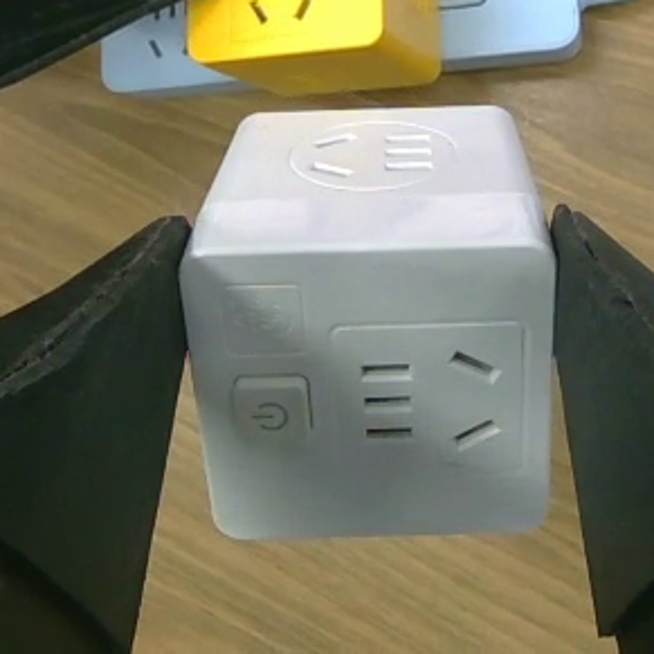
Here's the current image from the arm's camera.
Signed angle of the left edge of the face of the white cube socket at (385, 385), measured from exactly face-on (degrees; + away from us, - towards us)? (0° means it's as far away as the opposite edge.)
2
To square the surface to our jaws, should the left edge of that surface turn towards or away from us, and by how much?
Turn it towards us by 1°
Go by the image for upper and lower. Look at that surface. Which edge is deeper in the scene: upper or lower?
Lower
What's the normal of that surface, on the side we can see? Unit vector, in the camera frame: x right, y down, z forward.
[-0.09, 0.50, -0.86]
